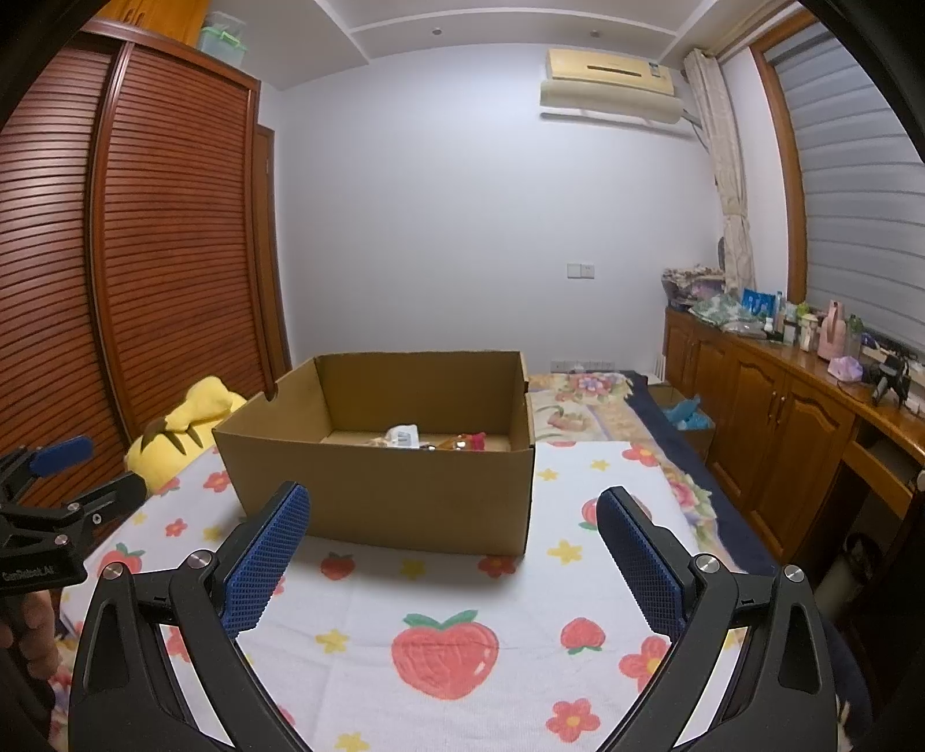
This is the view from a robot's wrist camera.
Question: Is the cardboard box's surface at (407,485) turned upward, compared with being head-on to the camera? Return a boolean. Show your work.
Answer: Normal (right, down, forward): (-0.10, 0.40, -0.91)
Result: False

